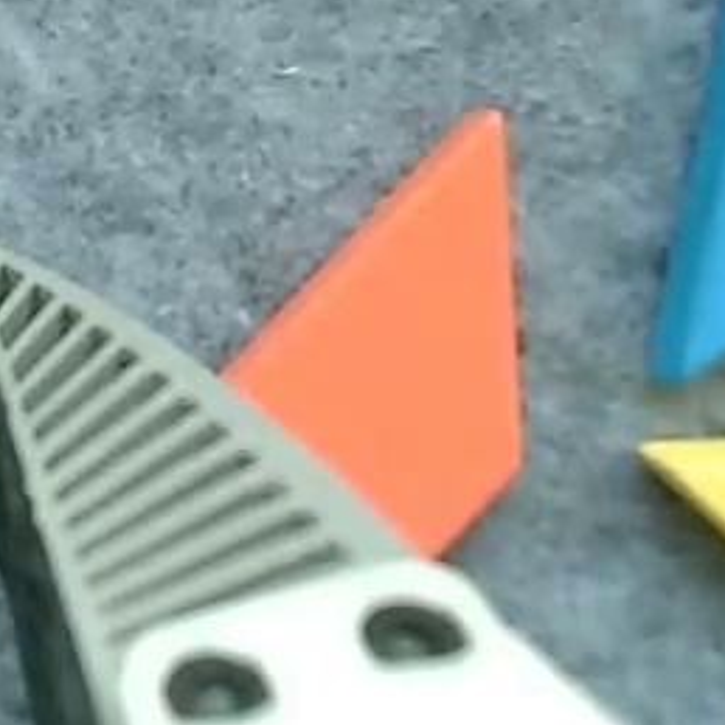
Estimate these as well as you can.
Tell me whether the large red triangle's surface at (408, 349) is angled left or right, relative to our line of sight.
Right.
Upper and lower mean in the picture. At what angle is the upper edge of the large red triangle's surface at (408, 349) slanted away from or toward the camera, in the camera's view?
Toward by 7°.
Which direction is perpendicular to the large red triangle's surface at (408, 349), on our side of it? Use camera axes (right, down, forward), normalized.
x=0.21, y=0.13, z=-0.97
